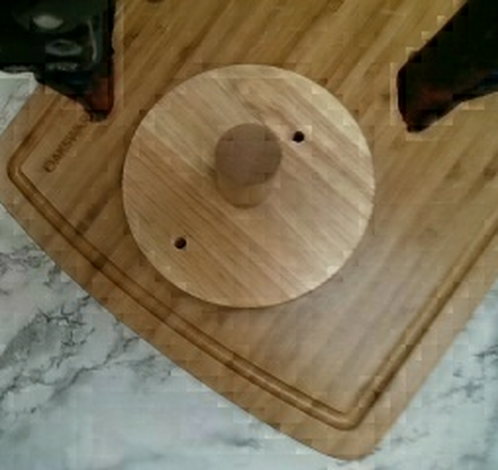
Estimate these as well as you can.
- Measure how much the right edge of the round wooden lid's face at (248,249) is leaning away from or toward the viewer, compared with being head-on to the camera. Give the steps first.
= Normal (right, down, forward): [0.03, -0.12, -0.99]
Result: 2° away
